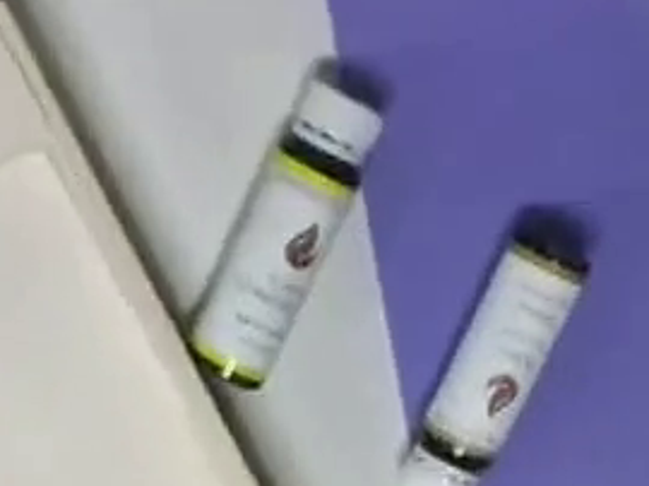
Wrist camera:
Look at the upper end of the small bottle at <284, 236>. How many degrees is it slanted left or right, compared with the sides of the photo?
26° right

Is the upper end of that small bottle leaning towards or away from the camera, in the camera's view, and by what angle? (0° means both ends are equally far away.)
3° towards

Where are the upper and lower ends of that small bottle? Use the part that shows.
<355, 89> and <216, 376>

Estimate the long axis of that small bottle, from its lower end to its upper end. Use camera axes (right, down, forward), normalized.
(0.46, -0.89, -0.05)

